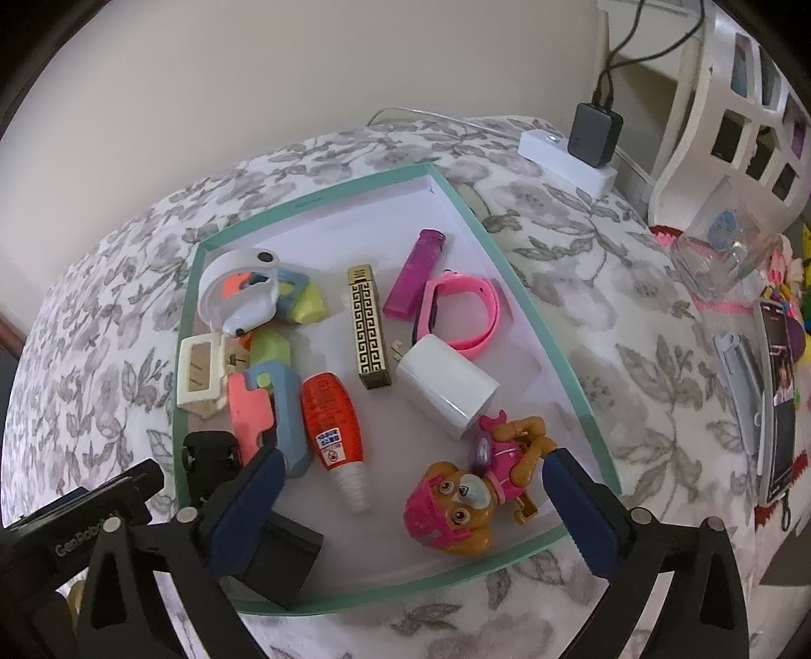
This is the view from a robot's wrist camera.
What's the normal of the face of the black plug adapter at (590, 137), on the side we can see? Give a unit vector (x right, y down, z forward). x=-0.70, y=0.64, z=-0.32
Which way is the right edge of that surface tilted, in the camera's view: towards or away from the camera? towards the camera
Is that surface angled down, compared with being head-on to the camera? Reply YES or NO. YES
